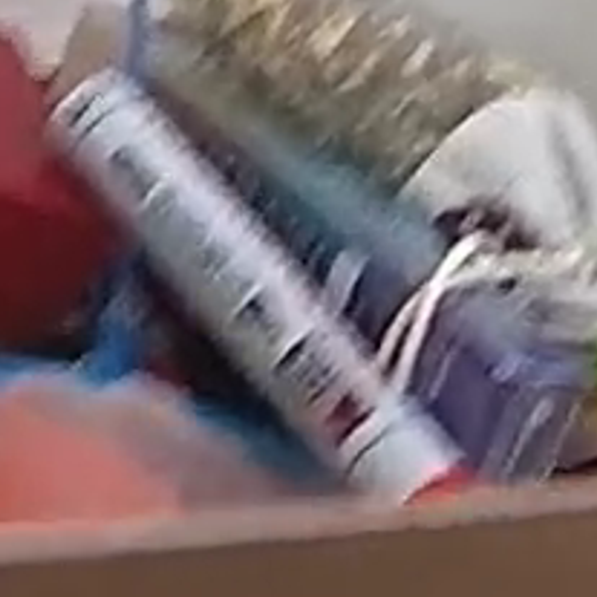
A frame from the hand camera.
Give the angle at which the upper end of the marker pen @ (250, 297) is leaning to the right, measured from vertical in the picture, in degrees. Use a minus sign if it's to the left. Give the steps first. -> Ends: upper (67, 83); lower (427, 516)
Result: -40
